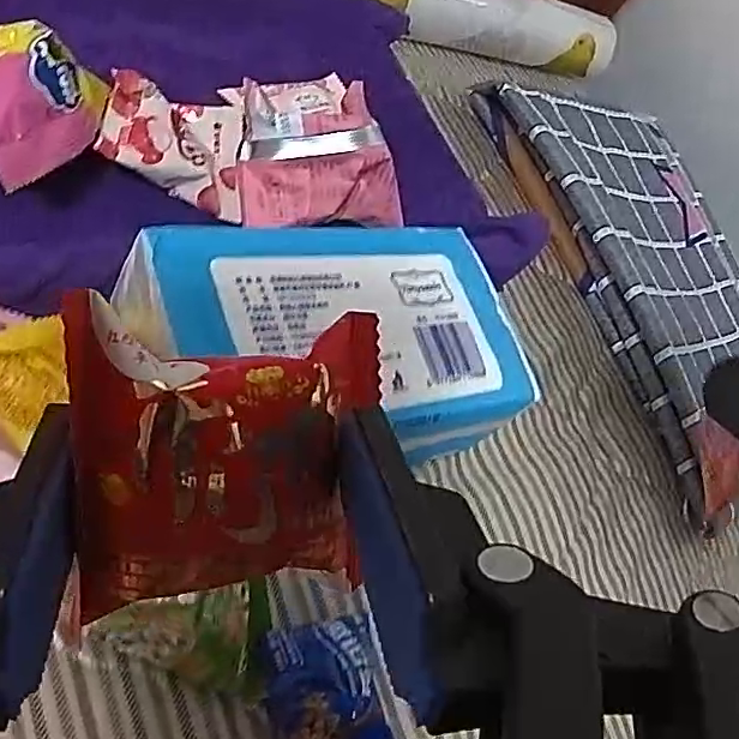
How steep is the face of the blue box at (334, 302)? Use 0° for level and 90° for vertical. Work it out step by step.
Normal (right, down, forward): x=0.52, y=-0.45, z=-0.72
Up: x=0.52, y=-0.46, z=-0.72
Result: 1°

